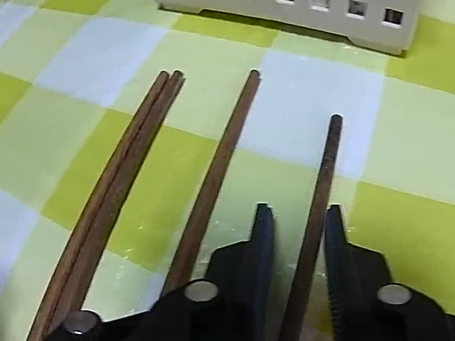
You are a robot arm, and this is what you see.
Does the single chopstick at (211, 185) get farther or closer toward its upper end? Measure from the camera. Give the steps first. Ends: upper (257, 71); lower (170, 300)
Axis, lower to upper (right, down, forward): x=0.32, y=-0.83, z=0.45
Result: Farther.
